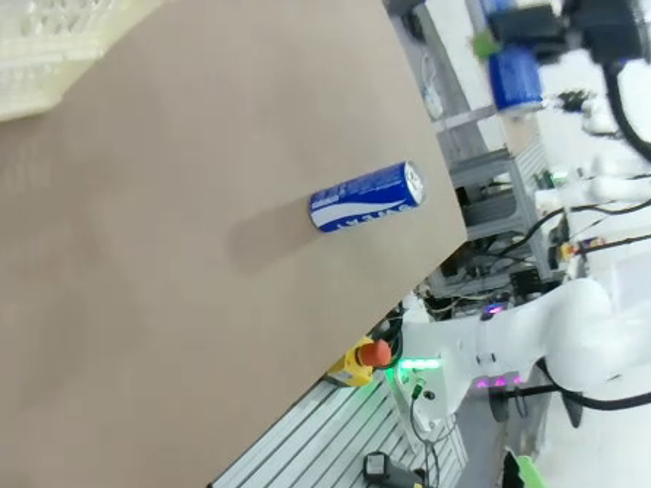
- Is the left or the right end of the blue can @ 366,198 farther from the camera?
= left
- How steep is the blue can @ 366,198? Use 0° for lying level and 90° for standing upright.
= 89 degrees
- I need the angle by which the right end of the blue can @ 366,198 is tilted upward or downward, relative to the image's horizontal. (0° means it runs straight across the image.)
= up by 17 degrees
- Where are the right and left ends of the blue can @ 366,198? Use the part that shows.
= 423,182 and 310,216
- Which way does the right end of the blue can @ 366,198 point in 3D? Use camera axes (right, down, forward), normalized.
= x=0.81, y=-0.23, z=-0.54
